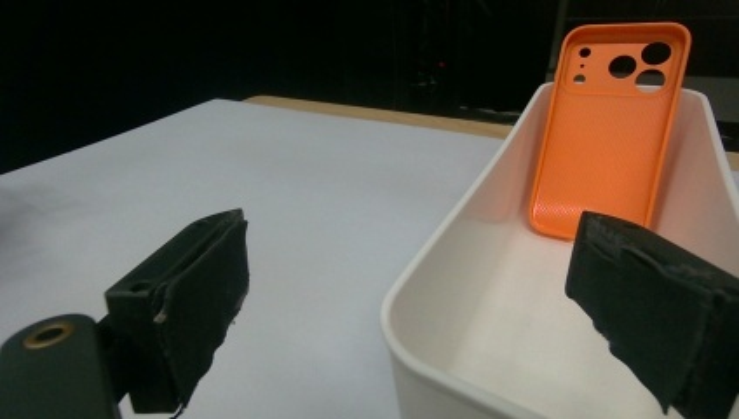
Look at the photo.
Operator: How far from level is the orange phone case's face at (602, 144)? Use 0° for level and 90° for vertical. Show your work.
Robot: Normal (right, down, forward): (-0.43, -0.08, -0.90)
Up: (-0.08, -0.84, -0.54)
Result: 54 degrees
